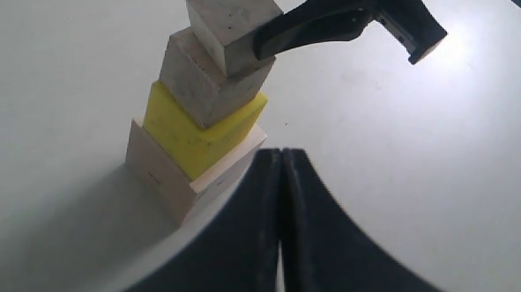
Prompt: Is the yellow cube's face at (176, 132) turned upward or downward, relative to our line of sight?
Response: downward

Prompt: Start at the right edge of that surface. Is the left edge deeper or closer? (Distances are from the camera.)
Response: deeper

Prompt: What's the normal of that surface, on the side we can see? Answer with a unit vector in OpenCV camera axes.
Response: x=-0.65, y=0.52, z=-0.55

